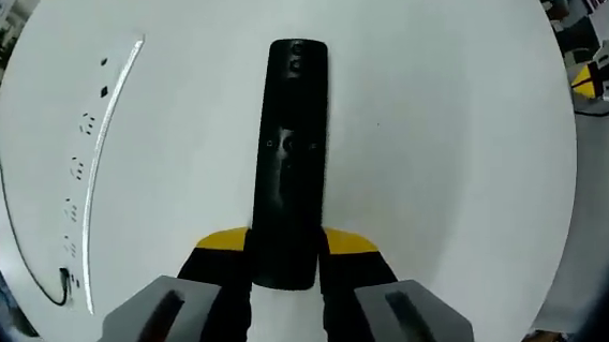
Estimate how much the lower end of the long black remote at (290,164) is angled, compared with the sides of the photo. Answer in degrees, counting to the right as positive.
-5
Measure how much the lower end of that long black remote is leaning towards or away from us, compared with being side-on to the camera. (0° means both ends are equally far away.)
3 degrees away
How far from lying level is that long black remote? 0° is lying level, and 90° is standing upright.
4 degrees
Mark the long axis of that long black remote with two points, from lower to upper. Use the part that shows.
(279,289) and (300,39)
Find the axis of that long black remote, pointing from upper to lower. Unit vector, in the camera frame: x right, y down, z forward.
[-0.08, 1.00, 0.05]
